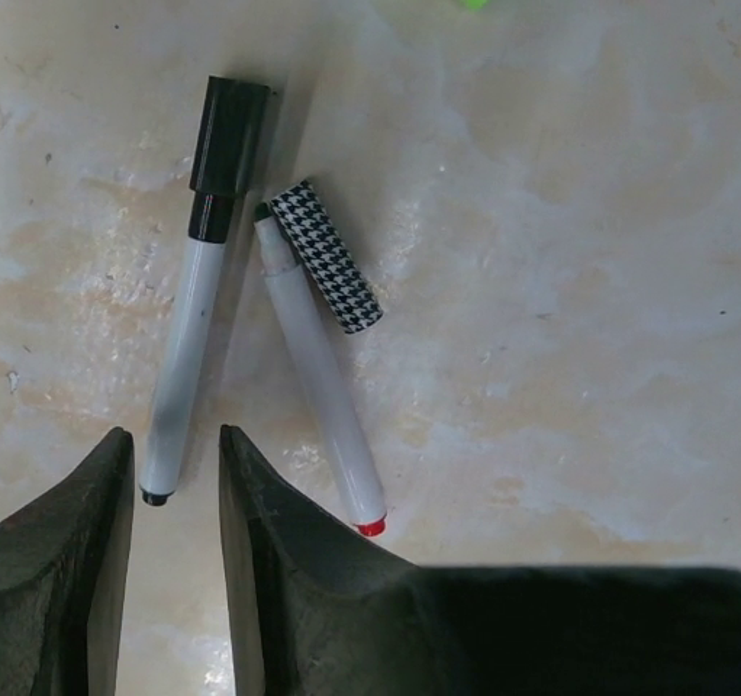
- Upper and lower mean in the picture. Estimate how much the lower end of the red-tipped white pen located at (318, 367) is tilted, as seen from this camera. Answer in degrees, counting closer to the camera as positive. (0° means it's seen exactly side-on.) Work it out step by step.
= Ends: lower (378, 536); upper (259, 205)
Axis, upper to lower (right, down, forward): x=0.28, y=0.89, z=0.37
Result: -23
